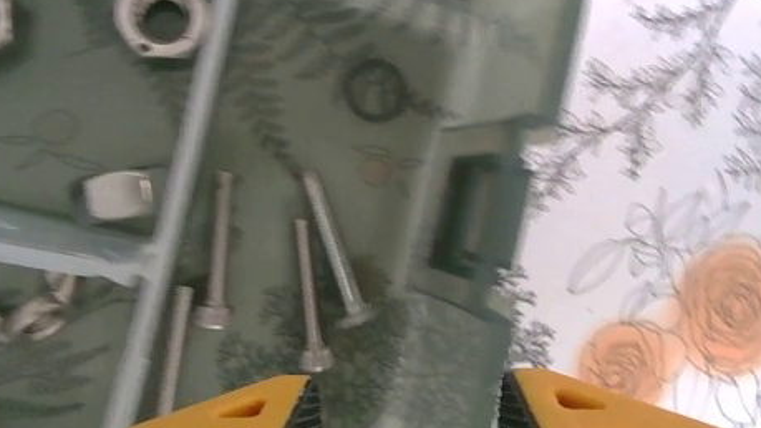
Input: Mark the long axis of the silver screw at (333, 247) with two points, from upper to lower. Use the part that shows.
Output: (306, 171) and (361, 324)
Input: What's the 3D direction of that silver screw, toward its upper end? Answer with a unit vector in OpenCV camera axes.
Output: (-0.33, -0.94, -0.08)
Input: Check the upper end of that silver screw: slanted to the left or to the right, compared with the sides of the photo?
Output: to the left
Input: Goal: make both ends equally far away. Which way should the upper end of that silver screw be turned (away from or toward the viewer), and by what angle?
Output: turn it 6° away from the viewer
